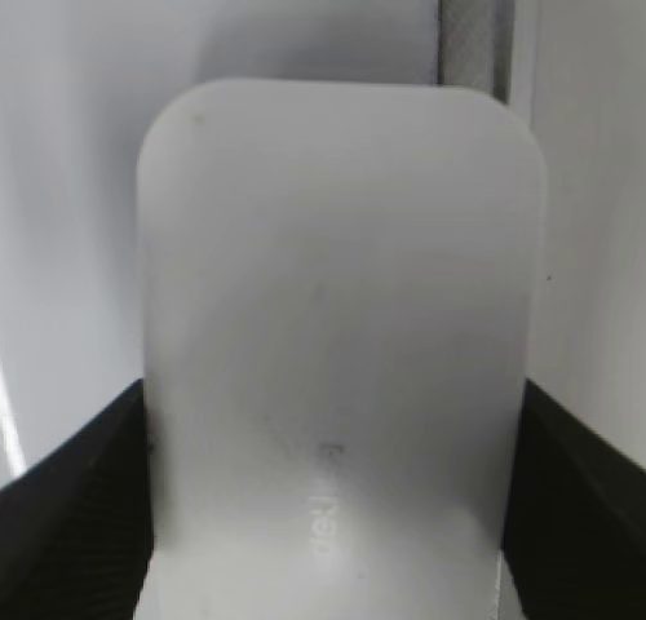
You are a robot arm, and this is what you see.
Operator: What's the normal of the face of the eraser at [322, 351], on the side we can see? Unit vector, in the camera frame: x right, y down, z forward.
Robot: x=-0.03, y=0.26, z=-0.96
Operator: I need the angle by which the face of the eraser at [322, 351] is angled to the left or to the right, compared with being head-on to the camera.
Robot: To the left by 2°
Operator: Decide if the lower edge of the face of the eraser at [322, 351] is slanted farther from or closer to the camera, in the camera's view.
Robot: Farther from the camera
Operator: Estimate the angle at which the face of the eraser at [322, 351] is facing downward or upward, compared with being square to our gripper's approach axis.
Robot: Upward by 11°
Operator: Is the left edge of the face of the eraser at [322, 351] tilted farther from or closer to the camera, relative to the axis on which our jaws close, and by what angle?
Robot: Farther from the camera by 3°
